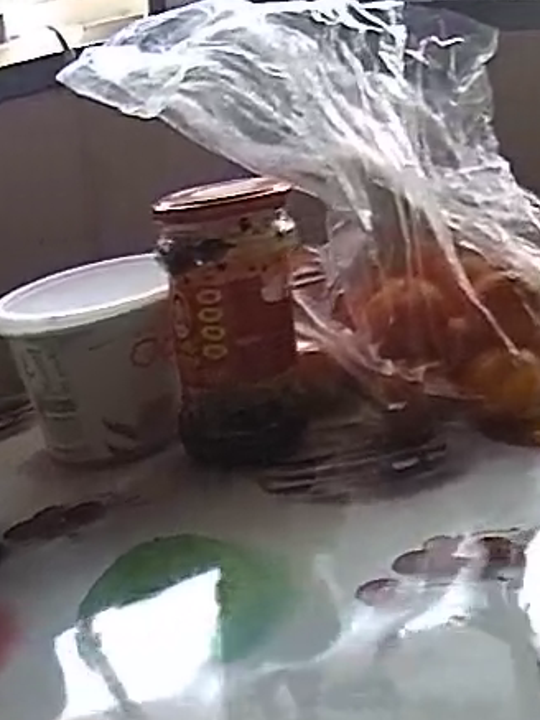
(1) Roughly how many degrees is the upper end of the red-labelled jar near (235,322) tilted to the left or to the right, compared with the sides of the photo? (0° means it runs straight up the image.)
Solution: 4 deg to the left
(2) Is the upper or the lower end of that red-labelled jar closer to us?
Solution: the upper end
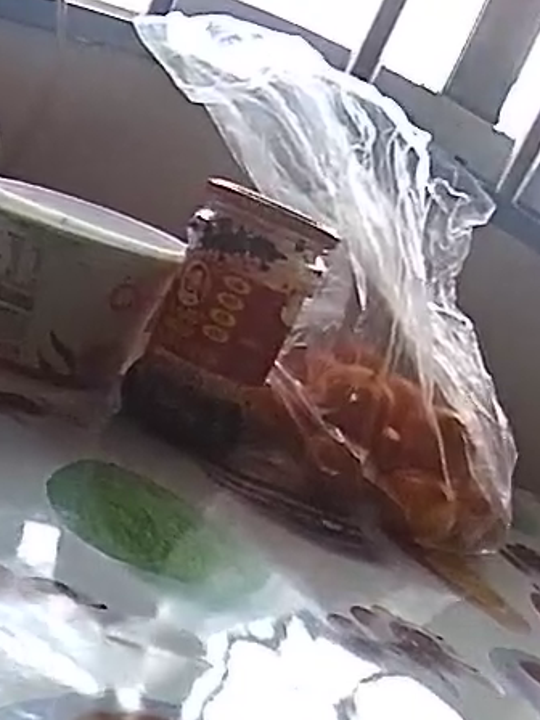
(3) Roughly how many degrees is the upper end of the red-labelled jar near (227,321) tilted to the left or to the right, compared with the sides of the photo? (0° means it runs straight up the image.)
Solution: 27 deg to the right
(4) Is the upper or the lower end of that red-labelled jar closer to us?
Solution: the upper end
